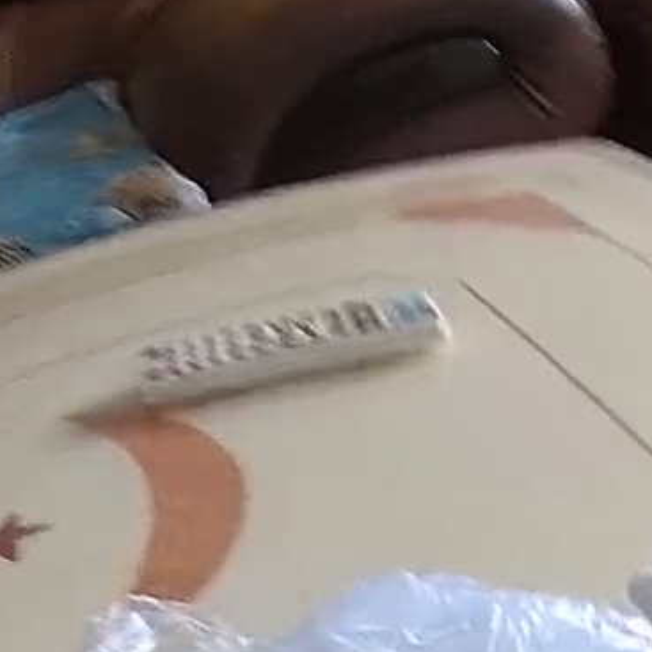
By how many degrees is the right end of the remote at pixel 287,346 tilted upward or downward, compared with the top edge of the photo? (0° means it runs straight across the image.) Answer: Upward by 13°
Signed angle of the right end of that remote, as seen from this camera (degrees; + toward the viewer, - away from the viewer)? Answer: -4
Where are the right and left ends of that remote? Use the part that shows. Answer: 445,314 and 131,385
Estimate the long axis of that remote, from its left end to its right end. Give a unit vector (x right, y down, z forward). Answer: (0.97, -0.22, 0.10)
